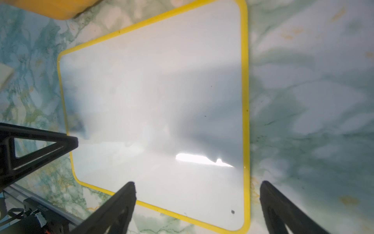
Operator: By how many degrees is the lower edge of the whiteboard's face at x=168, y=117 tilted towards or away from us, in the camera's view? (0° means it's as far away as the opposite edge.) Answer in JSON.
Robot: {"direction": "away", "degrees": 8}
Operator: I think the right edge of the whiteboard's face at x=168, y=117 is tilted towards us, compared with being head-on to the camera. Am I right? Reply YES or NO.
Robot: YES
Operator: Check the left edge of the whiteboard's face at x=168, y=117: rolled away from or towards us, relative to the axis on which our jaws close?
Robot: away
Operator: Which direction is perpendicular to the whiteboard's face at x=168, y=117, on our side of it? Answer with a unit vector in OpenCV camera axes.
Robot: [-0.41, 0.12, -0.91]
